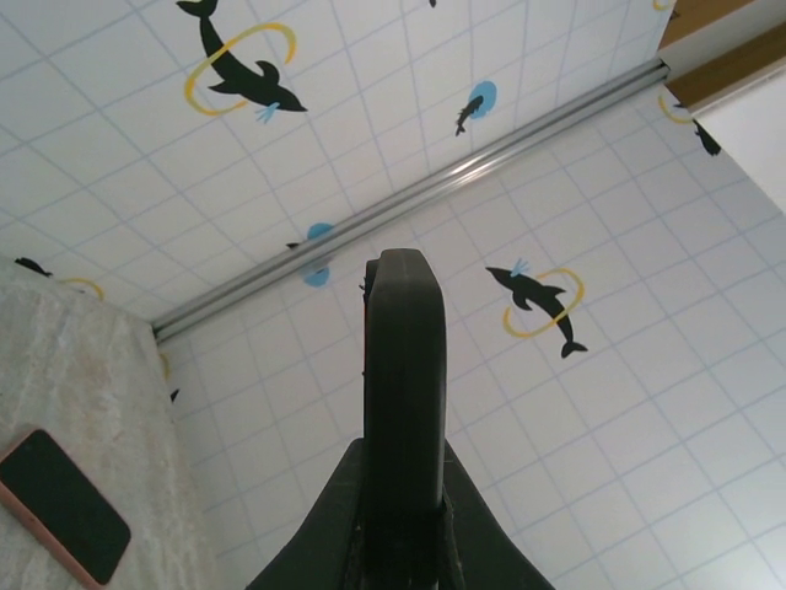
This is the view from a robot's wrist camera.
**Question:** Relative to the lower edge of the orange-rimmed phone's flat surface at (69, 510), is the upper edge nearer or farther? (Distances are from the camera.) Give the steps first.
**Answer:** Normal (right, down, forward): (0.89, -0.45, -0.01)
Result: Farther.

